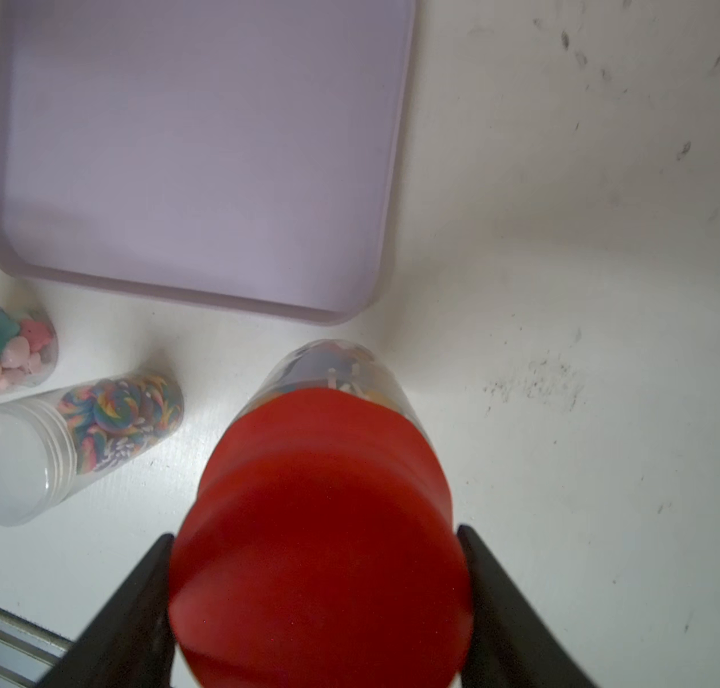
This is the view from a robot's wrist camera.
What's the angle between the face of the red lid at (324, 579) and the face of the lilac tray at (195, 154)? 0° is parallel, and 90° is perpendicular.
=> 10°.
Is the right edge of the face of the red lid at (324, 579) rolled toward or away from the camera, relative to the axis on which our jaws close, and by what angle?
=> 9° toward.
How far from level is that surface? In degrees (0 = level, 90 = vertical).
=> 10°.
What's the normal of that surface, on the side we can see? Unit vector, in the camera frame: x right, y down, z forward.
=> [0.00, -0.10, -1.00]
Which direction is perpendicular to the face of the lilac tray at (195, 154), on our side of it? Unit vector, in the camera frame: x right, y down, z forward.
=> [-0.04, 0.08, -1.00]
